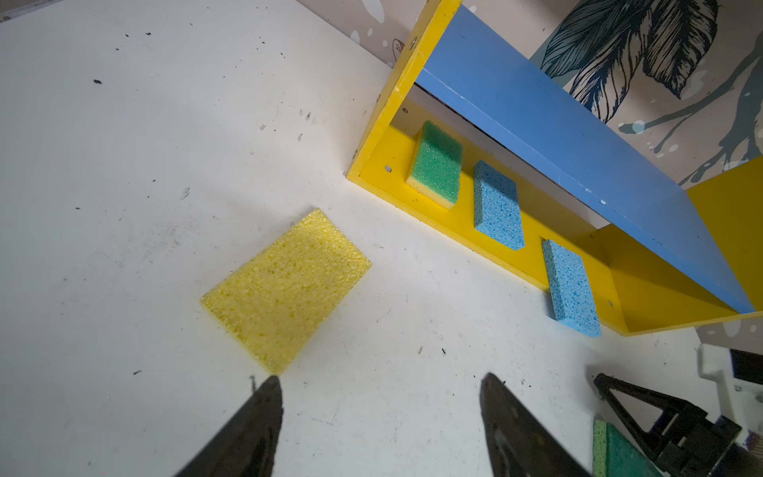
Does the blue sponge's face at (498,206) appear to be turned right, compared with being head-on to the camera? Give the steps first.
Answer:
Normal (right, down, forward): [0.44, -0.43, -0.79]
Result: Yes.
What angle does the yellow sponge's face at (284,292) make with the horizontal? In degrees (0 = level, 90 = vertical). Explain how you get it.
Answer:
Normal (right, down, forward): [0.45, -0.42, -0.78]
Up: [0.45, -0.44, -0.78]
Result: 1°.
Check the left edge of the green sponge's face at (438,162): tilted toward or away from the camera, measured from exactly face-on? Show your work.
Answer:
Normal (right, down, forward): [0.44, -0.44, -0.79]
Result: Toward.
